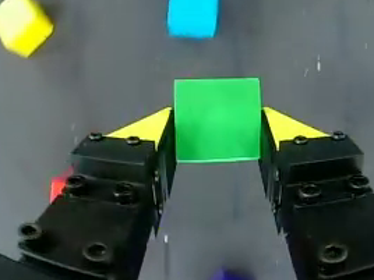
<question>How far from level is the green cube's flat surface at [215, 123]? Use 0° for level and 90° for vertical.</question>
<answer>6 degrees.</answer>
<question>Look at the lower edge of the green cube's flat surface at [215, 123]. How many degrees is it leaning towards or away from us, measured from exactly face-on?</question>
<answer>Towards by 5 degrees.</answer>
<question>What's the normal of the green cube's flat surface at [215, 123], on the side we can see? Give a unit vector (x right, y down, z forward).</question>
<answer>[-0.09, -0.03, -1.00]</answer>
